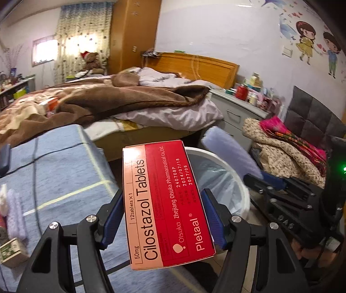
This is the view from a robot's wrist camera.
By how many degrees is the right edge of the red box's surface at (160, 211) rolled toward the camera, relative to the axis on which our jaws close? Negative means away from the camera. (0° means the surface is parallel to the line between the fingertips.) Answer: 0
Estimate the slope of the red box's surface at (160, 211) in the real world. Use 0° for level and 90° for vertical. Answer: 14 degrees
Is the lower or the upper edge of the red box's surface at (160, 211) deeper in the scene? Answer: Upper
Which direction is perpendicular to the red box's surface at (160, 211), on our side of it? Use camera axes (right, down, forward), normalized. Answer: [0.06, -0.65, -0.76]
